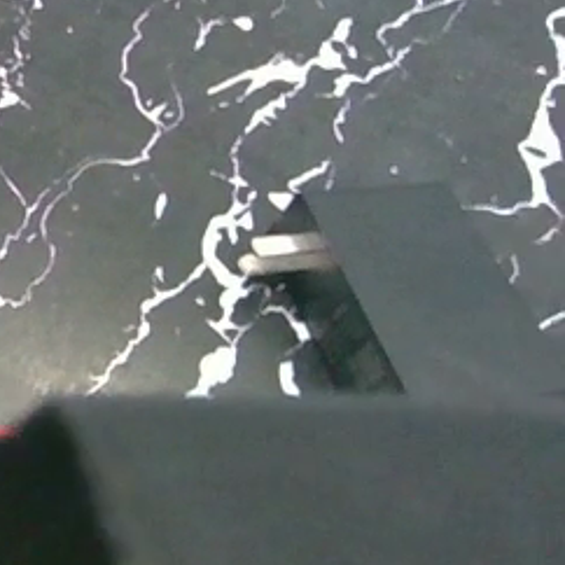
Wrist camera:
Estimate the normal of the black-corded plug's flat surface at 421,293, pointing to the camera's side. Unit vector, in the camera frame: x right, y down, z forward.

[0.34, -0.49, -0.80]

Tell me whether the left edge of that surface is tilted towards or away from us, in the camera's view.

towards

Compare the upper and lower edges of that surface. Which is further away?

upper

